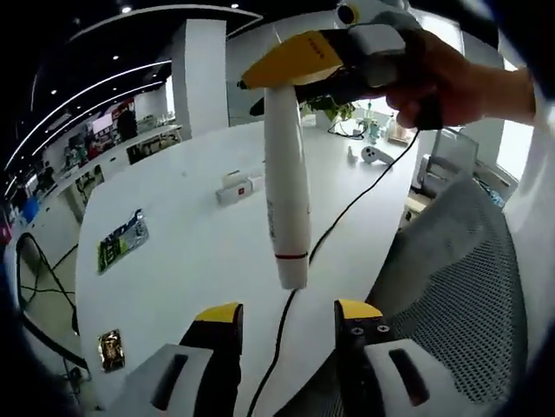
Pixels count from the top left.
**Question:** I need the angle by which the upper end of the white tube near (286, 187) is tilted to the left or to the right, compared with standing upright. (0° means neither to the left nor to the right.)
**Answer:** 5° to the left

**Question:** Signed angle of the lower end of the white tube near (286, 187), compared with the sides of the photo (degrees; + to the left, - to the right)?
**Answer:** -4

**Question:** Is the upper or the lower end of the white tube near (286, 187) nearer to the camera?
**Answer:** the upper end

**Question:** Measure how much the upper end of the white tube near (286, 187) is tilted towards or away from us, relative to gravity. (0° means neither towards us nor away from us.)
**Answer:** 16° away from us

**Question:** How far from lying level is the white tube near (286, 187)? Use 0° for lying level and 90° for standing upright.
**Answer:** 74°

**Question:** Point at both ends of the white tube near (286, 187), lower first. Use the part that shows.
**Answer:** (294, 288) and (278, 86)

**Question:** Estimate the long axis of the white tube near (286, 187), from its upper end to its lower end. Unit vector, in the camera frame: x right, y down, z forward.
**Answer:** (0.09, 0.94, 0.33)

